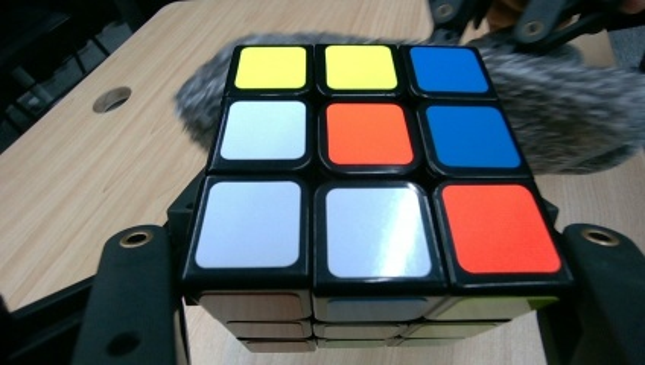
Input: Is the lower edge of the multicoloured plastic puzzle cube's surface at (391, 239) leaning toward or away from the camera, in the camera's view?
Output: toward the camera
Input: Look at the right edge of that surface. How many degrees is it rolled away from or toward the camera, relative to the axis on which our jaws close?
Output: toward the camera by 1°
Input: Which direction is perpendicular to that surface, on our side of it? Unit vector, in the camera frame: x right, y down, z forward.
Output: x=-0.02, y=-0.47, z=-0.88
